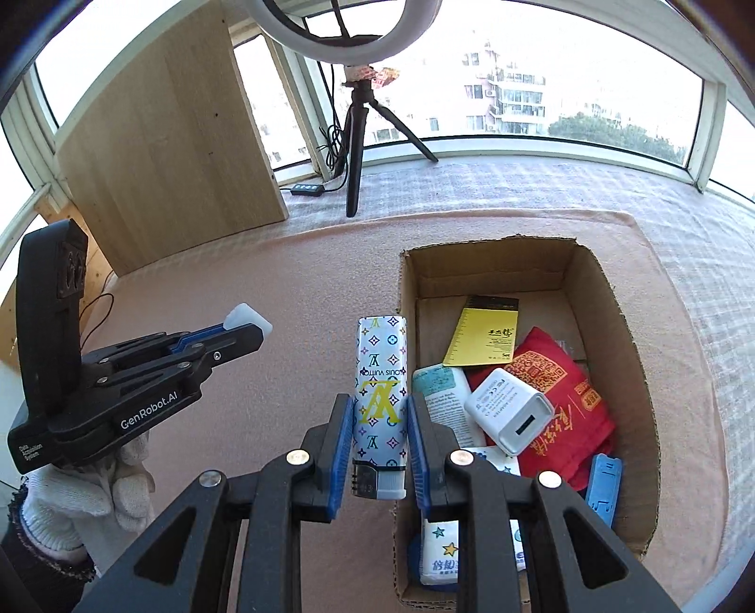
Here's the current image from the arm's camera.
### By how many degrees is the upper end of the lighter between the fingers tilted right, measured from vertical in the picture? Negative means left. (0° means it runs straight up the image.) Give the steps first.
Ends: upper 384,315; lower 377,499
Result: 2

